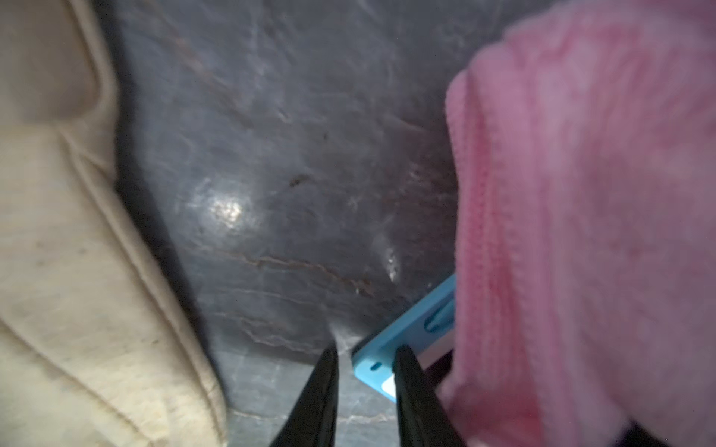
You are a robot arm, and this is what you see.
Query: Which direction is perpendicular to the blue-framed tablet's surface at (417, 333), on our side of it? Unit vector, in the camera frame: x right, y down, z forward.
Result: [0.04, 0.30, -0.95]
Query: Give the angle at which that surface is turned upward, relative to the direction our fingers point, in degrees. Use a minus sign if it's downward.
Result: 10
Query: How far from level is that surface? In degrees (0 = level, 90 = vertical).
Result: 10°
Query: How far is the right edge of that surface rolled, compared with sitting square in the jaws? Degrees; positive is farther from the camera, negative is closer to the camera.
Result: 3
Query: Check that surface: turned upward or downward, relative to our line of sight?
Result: down
